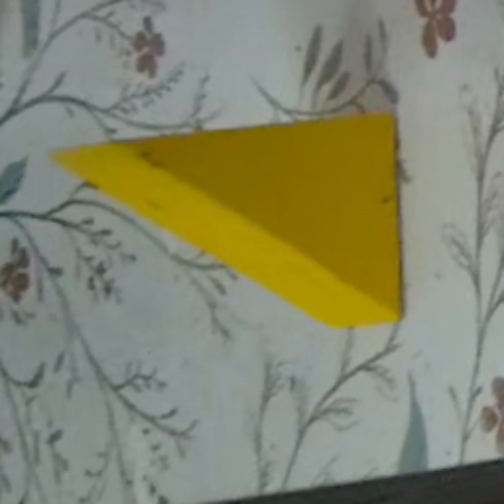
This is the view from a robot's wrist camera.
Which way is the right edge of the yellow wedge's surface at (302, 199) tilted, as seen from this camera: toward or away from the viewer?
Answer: Away from the viewer
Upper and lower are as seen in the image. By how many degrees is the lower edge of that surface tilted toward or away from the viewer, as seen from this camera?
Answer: 1° toward the viewer
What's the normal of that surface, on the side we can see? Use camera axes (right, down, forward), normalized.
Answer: (0.38, 0.00, -0.92)
